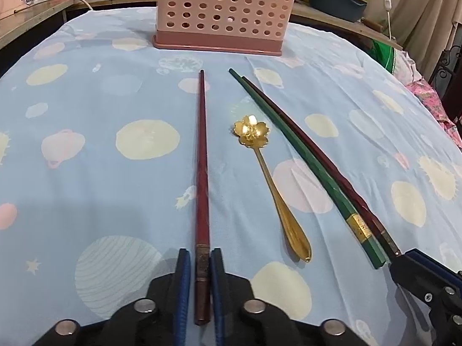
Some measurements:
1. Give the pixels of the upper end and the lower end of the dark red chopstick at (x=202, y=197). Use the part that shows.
(x=201, y=69) and (x=202, y=325)
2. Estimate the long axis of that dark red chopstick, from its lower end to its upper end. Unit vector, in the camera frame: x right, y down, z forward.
(-0.08, -0.72, 0.69)
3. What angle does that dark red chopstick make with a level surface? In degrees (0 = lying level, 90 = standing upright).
2 degrees.
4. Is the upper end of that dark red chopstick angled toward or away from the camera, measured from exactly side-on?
Away.
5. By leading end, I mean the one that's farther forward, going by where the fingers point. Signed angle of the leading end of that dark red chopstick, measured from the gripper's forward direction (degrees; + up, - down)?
34
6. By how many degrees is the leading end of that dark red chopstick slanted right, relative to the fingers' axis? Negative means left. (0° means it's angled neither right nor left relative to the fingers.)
0
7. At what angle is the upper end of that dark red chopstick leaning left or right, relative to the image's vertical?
0 degrees.
